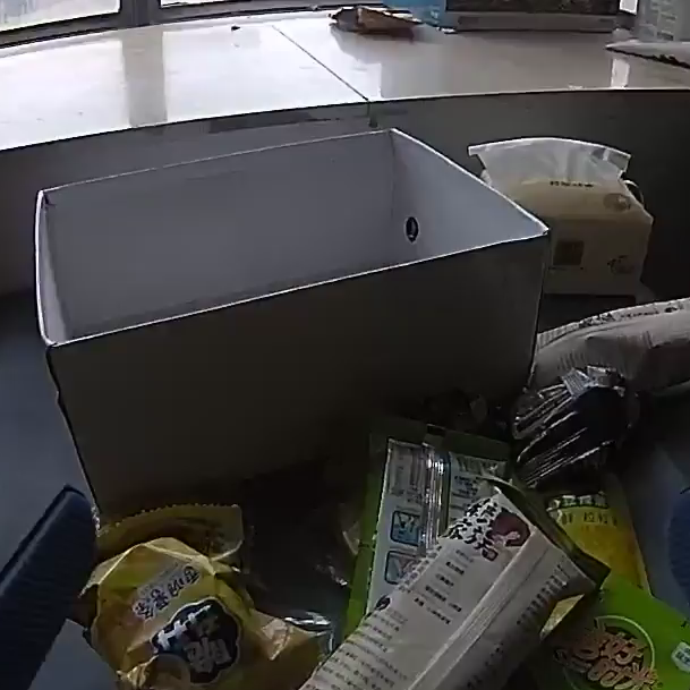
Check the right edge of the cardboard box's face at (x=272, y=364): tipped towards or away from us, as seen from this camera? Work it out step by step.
Normal (right, down, forward): x=0.40, y=0.52, z=-0.75
Result: Away
